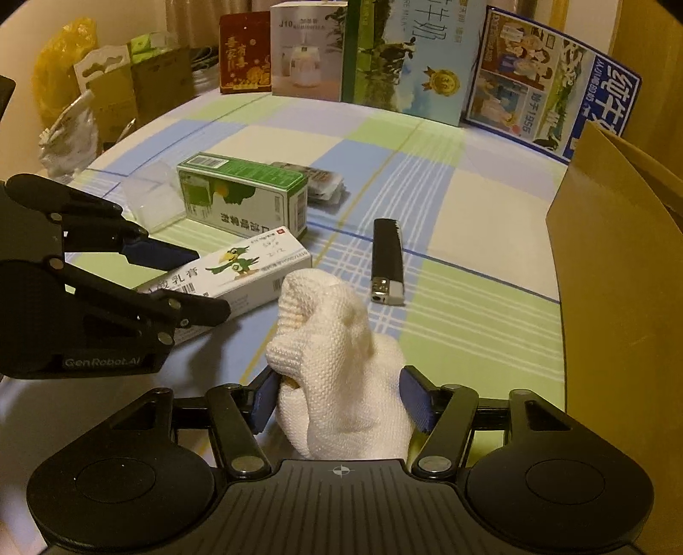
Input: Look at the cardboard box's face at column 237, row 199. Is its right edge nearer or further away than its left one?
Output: nearer
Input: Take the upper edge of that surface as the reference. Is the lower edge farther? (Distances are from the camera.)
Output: yes
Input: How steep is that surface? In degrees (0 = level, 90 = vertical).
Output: 84 degrees
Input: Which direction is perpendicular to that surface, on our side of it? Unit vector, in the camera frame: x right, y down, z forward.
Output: (-0.40, 0.60, -0.69)
